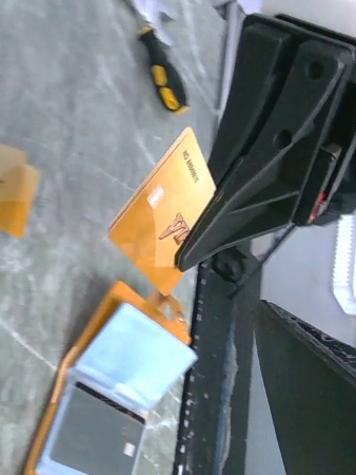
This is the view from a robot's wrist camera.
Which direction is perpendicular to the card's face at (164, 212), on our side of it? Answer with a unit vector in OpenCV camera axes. [0.76, 0.47, -0.44]
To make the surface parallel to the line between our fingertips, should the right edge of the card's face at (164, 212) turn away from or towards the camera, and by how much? Turn it 47° towards the camera
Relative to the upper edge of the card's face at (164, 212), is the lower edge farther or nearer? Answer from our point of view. Farther
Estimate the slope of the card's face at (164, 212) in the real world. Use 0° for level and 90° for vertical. 37°
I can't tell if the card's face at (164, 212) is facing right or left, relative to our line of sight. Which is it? Right
